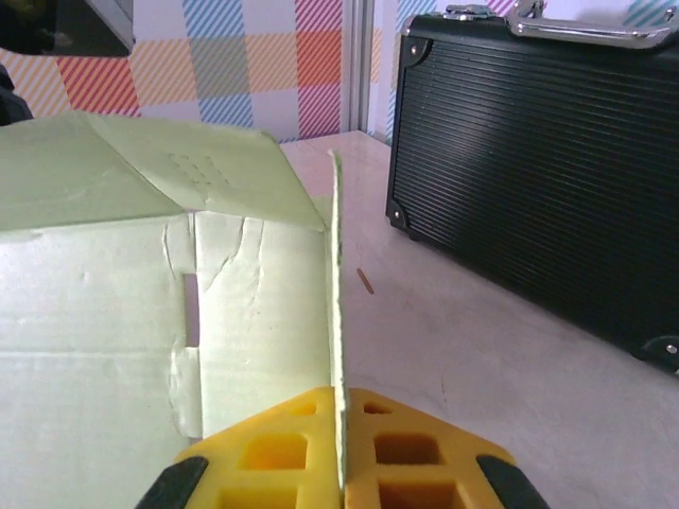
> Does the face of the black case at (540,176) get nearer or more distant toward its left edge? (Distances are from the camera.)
More distant
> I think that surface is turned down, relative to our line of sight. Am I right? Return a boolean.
True
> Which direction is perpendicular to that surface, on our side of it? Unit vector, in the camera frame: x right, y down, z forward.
x=-0.75, y=0.41, z=-0.52
